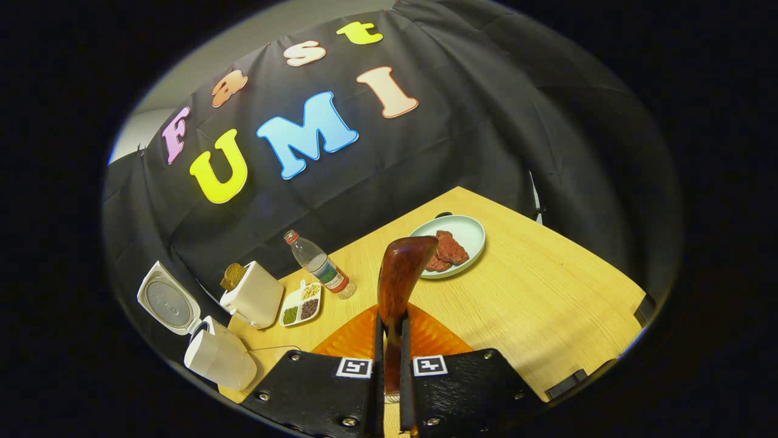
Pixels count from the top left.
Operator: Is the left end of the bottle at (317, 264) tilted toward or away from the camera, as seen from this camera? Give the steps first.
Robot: Ends: left (286, 232); right (351, 295)
Axis, right to left (right, down, forward): [-0.54, -0.79, -0.30]
Result: toward the camera
